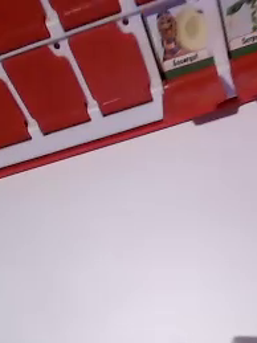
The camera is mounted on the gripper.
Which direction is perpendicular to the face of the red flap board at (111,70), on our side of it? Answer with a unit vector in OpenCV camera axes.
(0.03, 0.57, -0.82)
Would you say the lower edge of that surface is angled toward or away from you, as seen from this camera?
Away
